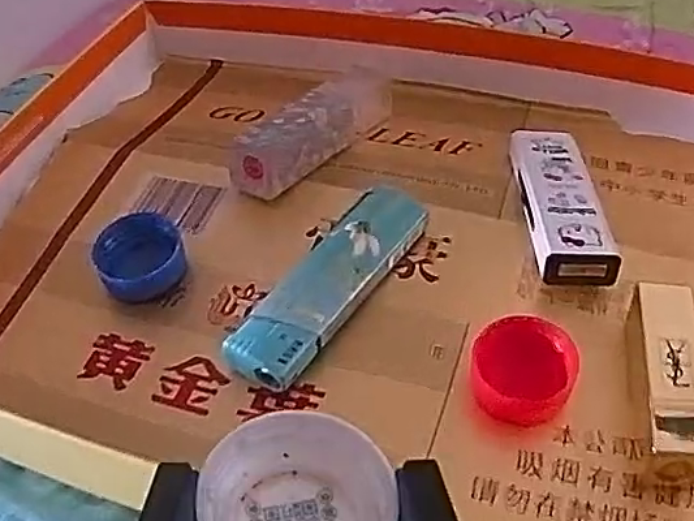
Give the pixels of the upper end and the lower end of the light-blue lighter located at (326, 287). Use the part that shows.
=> (411, 193) and (241, 381)
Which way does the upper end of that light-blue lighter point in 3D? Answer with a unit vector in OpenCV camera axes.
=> [0.57, -0.63, 0.53]
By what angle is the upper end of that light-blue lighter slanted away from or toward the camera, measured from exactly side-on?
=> 31 degrees away from the camera
